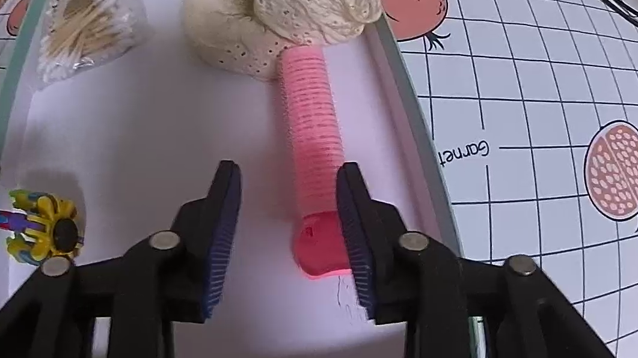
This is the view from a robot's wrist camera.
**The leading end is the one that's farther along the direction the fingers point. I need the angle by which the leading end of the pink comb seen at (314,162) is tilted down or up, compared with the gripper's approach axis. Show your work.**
Ends: upper (303,46); lower (324,277)
Axis, lower to upper (right, down, forward): [-0.09, -0.95, 0.31]
Fingers: [-0.09, -0.51, 0.85]
Result: 40° up.

